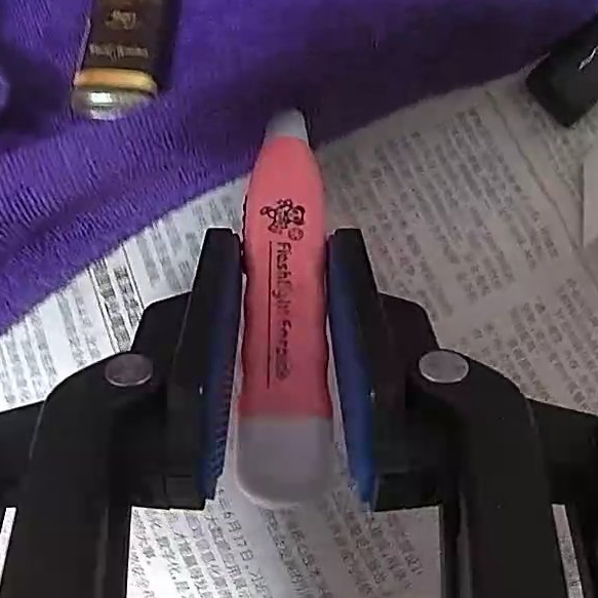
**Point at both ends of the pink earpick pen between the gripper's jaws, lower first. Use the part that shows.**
column 286, row 507 and column 285, row 112

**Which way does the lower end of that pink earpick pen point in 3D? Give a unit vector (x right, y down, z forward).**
(0.01, 0.98, -0.20)

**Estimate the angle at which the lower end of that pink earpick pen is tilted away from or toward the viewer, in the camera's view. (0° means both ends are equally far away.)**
Toward the viewer by 12 deg.

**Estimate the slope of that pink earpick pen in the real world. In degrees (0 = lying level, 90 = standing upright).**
3 deg.

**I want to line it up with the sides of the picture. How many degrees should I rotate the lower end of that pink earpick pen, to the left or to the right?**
0 deg.

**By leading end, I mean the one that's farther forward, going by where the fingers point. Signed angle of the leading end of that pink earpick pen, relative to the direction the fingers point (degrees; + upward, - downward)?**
44

